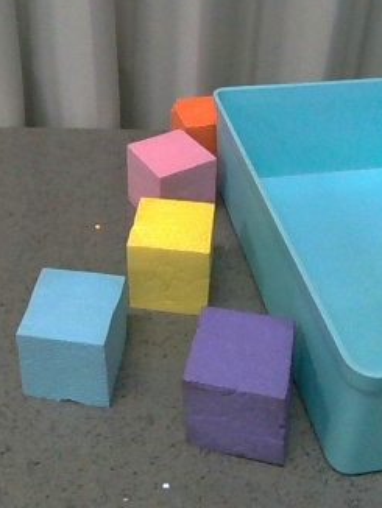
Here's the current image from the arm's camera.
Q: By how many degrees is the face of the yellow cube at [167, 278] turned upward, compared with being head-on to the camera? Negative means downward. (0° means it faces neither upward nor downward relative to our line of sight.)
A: -43
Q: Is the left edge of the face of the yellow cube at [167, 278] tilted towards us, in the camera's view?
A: No.
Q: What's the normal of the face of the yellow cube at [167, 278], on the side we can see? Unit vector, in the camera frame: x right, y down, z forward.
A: [-0.12, 0.65, -0.75]
